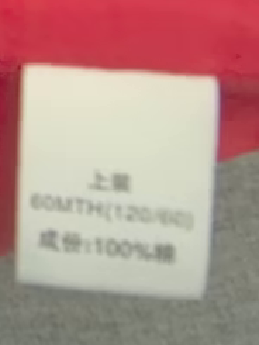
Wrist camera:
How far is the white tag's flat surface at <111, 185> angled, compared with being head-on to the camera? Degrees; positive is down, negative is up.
5
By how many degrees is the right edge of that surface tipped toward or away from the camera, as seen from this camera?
Away by 9°.
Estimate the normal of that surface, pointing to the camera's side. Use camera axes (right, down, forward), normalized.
x=0.18, y=0.08, z=-0.98
